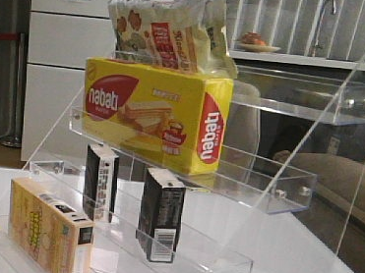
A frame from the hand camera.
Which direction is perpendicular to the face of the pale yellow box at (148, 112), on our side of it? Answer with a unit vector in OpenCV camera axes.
x=-0.71, y=0.05, z=-0.70

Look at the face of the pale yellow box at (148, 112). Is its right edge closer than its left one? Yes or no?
Yes.

